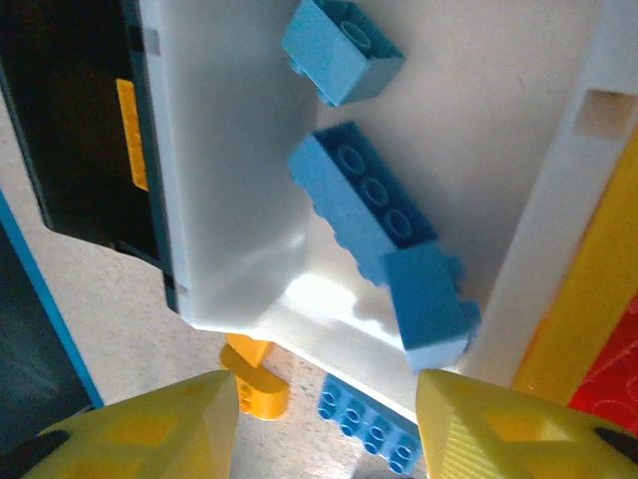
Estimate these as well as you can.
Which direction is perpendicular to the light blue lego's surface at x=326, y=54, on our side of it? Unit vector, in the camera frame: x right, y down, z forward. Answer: x=-0.54, y=0.38, z=-0.75
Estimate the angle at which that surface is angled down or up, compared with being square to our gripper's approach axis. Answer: 0 degrees.
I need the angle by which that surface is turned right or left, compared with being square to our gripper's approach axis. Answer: 32 degrees left.
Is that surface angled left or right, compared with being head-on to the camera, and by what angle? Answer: 32 degrees left.
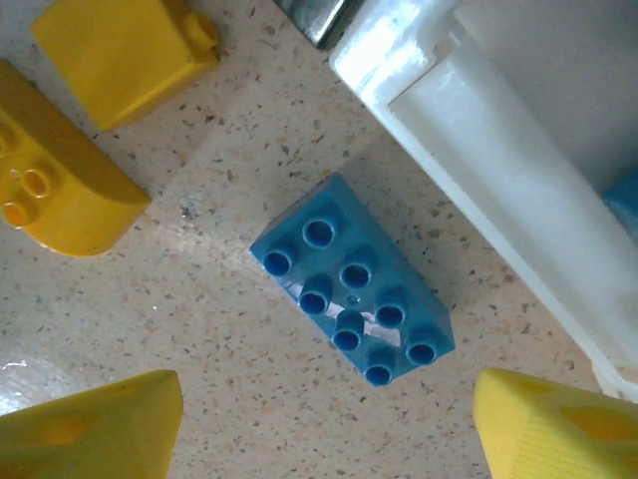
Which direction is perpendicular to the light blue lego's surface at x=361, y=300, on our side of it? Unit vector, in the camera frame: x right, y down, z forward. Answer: x=-0.16, y=0.38, z=-0.91
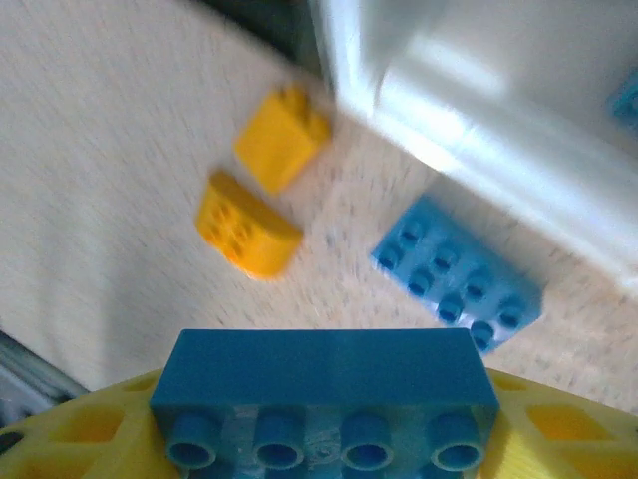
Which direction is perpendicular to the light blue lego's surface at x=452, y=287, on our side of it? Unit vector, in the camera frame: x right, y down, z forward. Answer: x=-0.45, y=0.28, z=-0.85
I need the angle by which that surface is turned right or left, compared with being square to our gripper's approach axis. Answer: 26 degrees left.
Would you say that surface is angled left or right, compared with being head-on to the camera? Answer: Left.
